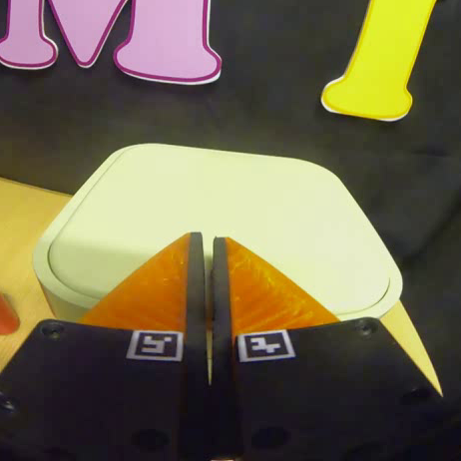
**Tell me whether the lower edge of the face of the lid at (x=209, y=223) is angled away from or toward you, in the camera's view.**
toward

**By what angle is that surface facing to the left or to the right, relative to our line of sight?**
right by 10°

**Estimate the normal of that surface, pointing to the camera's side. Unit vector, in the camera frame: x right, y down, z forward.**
x=0.15, y=-0.75, z=-0.65

